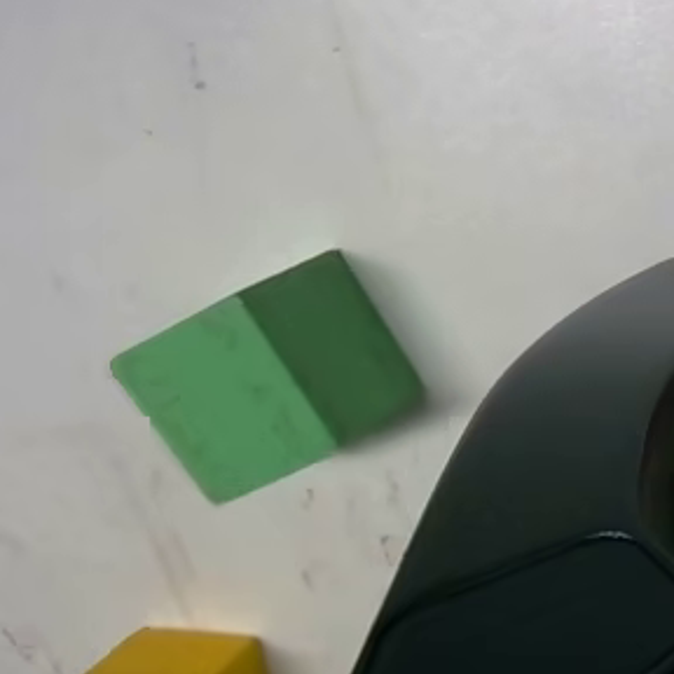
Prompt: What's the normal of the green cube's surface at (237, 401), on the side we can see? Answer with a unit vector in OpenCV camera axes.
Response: x=-0.48, y=0.32, z=-0.82

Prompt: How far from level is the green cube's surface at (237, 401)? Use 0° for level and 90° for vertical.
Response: 2°

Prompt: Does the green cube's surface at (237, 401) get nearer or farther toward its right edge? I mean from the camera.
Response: Nearer

